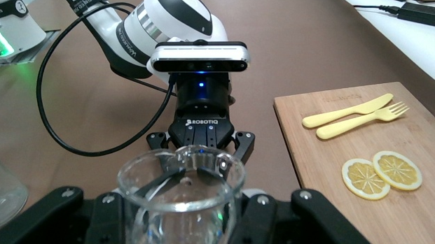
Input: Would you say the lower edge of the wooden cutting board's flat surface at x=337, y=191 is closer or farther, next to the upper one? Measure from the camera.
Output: Closer
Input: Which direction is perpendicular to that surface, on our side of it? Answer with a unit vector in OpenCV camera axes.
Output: x=-0.10, y=-0.67, z=-0.74
